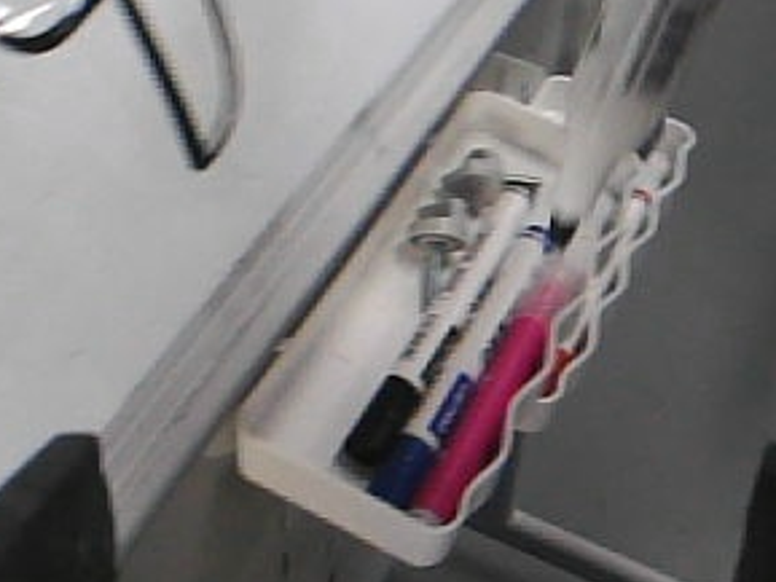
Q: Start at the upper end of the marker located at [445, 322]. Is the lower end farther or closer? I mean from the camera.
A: closer
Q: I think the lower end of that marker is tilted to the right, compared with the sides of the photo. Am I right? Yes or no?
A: no
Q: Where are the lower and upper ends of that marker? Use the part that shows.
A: [357, 462] and [529, 186]
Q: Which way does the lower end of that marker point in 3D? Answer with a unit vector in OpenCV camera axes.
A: [-0.46, 0.68, -0.57]
